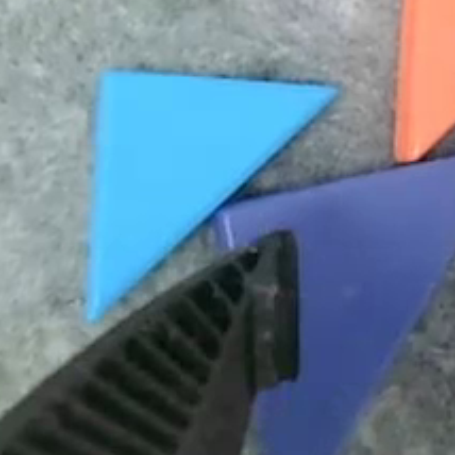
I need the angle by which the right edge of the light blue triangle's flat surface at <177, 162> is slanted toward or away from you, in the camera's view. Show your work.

Normal (right, down, forward): [0.13, 0.11, -0.99]
Result: 4 degrees away from me

